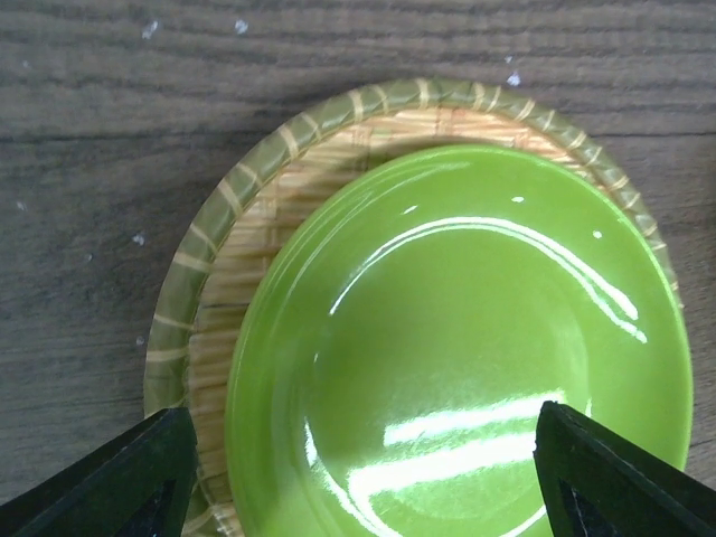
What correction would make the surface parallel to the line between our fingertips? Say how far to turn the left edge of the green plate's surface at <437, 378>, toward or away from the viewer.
turn it 16 degrees away from the viewer

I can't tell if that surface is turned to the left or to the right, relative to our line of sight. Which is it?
right

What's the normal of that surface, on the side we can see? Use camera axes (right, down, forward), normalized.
x=0.27, y=0.01, z=-0.96

